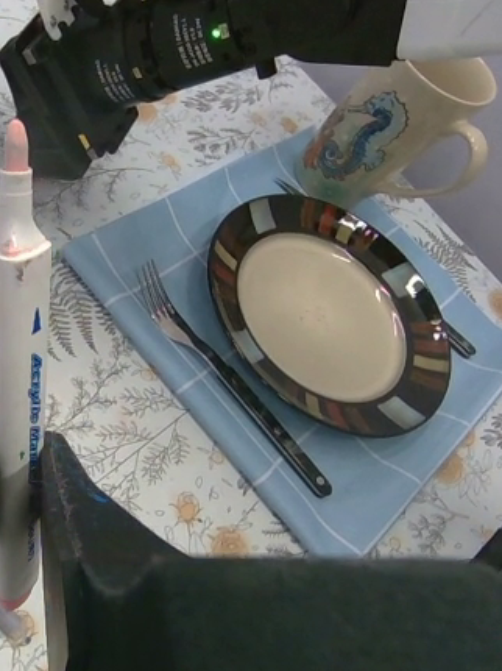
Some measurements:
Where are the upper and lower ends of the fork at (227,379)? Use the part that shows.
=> (132,276) and (332,493)
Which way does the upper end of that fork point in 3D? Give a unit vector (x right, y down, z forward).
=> [-0.67, -0.74, 0.03]
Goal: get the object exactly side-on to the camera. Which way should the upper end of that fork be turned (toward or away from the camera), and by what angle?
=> 0°
